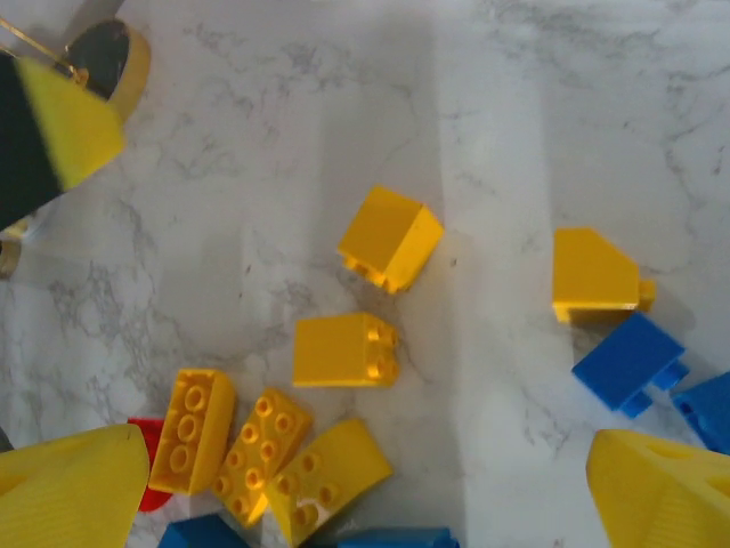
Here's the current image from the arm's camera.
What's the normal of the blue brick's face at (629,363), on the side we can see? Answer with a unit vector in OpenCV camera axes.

[-0.44, -0.31, -0.84]

